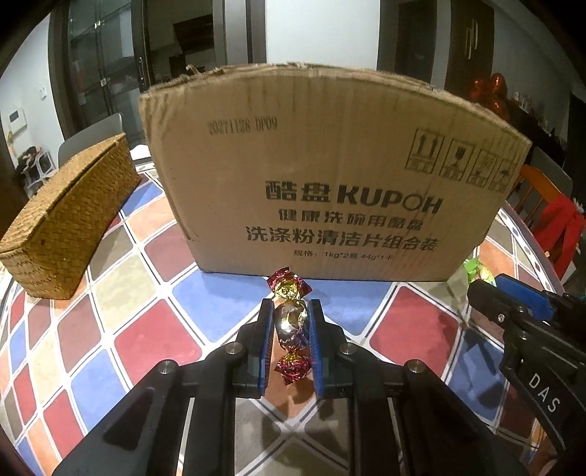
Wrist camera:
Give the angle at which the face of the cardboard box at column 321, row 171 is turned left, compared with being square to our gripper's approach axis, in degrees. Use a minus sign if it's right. 5
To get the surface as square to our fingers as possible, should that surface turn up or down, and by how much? turn it up by 35 degrees
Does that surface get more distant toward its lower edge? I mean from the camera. yes
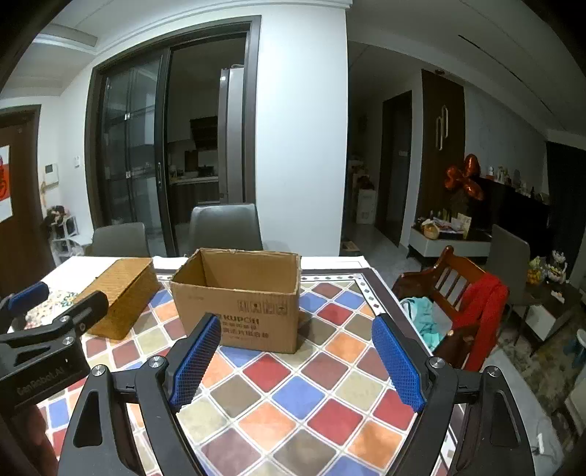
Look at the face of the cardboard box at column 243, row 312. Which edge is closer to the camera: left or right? right
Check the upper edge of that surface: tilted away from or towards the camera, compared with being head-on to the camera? towards
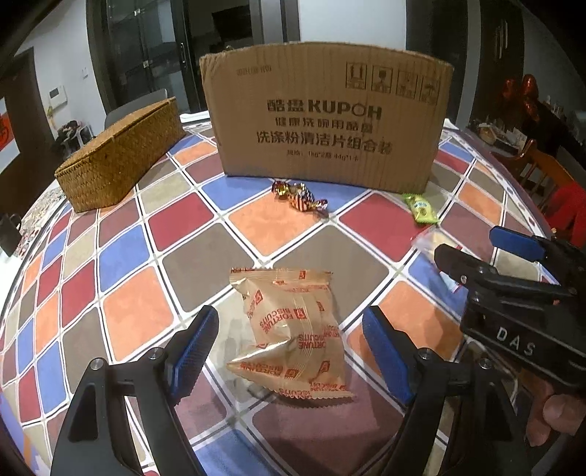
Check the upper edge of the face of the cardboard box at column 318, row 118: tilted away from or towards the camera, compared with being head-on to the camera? towards
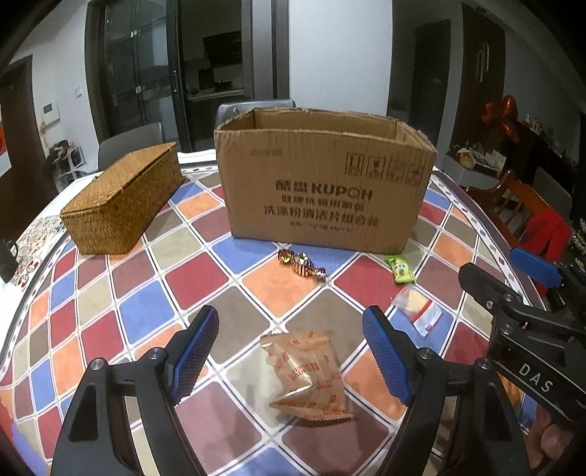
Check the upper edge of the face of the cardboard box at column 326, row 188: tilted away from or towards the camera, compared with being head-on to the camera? towards
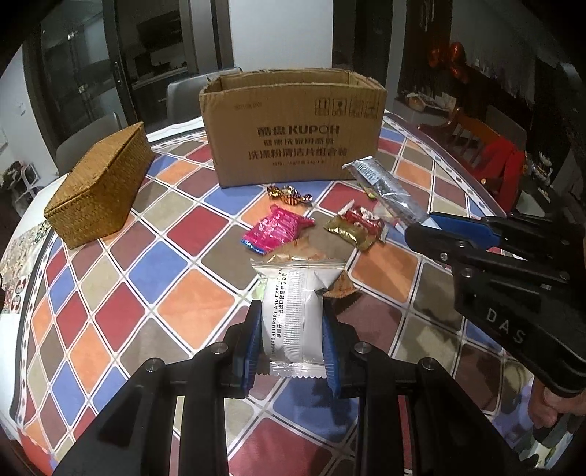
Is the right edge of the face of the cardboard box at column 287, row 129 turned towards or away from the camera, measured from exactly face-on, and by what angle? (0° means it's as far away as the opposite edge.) away by 4 degrees
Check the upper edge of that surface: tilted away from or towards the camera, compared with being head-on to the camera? towards
